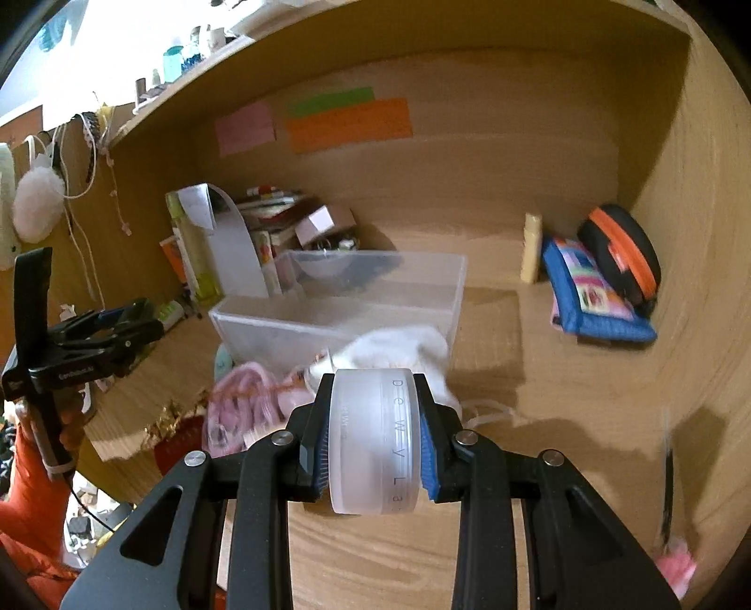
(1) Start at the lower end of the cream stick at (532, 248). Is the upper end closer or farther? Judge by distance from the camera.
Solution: closer
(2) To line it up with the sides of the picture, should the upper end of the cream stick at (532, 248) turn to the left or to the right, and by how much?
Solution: turn it 4° to the left
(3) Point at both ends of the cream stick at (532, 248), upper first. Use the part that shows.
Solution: (533, 213) and (529, 284)
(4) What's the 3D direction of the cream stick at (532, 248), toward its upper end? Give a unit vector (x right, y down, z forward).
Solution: x=-0.17, y=-0.82, z=-0.54
